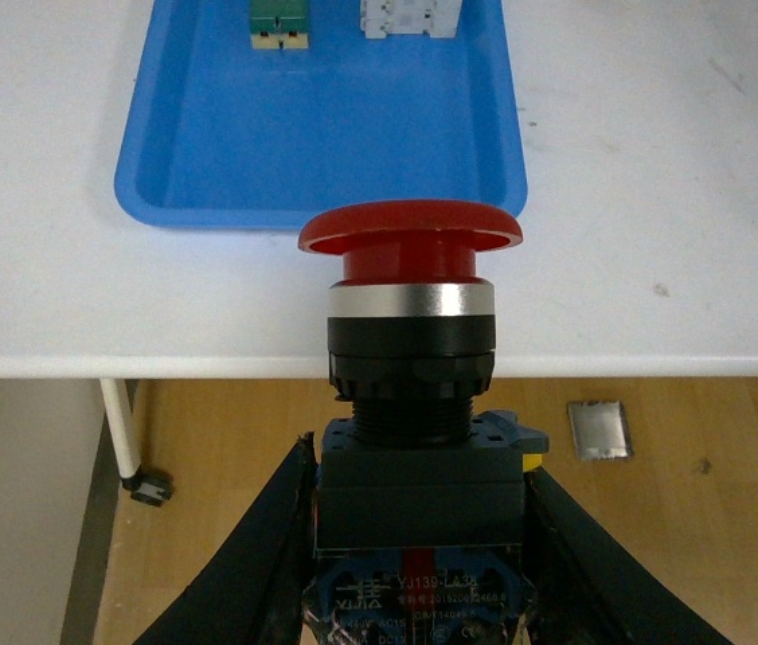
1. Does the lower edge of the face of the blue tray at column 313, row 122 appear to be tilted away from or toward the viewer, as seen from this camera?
toward the viewer
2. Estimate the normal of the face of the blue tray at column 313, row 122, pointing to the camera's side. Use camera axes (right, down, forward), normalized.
x=0.07, y=-0.39, z=-0.92
